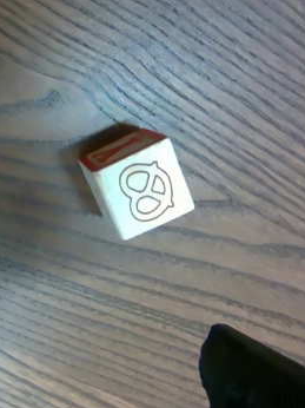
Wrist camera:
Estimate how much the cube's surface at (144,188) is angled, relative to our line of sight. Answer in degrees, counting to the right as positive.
20

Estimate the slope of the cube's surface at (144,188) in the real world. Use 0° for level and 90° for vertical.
1 deg

